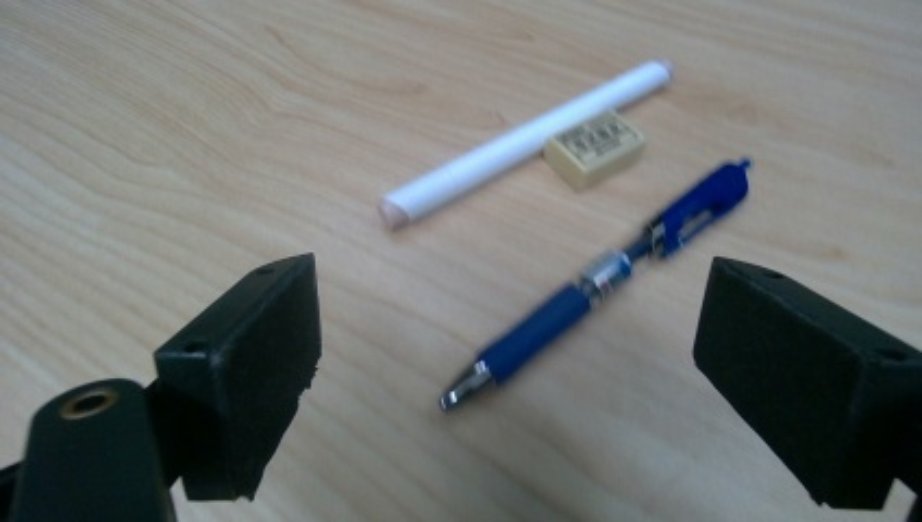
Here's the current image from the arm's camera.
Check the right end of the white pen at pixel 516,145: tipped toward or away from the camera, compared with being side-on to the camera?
away from the camera
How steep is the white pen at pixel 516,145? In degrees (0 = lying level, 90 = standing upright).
0 deg
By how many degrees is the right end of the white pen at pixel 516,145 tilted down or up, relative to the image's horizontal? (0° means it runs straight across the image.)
28 deg up
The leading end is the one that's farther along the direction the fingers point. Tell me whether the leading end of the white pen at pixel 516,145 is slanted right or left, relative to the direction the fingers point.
right
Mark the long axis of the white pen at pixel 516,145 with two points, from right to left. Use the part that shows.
668,65 and 383,215
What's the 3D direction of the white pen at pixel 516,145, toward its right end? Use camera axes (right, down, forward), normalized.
(0.82, -0.49, 0.31)
